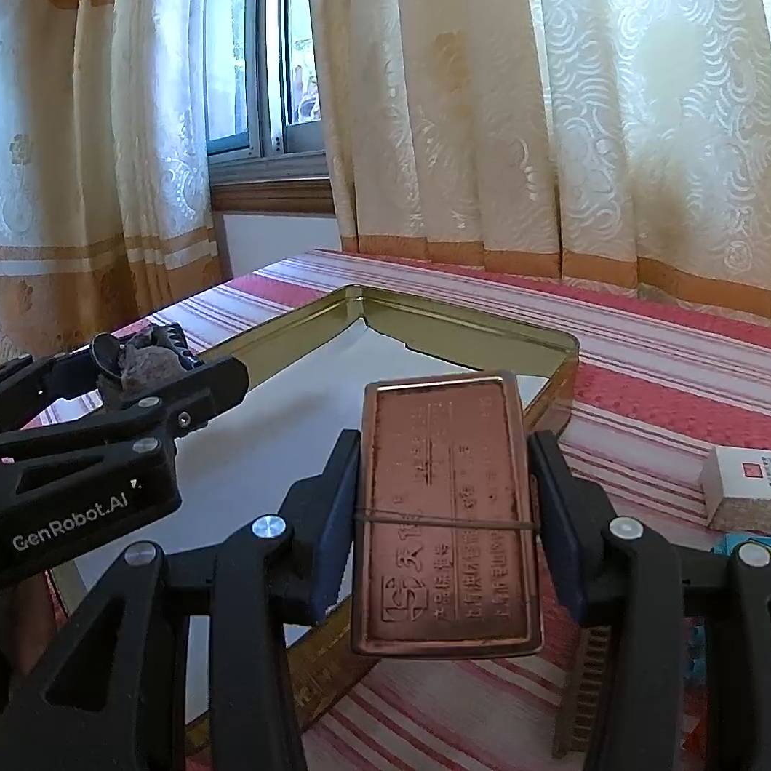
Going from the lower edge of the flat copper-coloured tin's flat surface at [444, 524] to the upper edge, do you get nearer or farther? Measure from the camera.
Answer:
farther
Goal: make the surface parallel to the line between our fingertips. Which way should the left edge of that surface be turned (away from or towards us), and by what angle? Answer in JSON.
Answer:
{"turn": "towards", "degrees": 6}
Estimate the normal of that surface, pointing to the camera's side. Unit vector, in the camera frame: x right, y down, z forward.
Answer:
(-0.20, -0.57, -0.80)
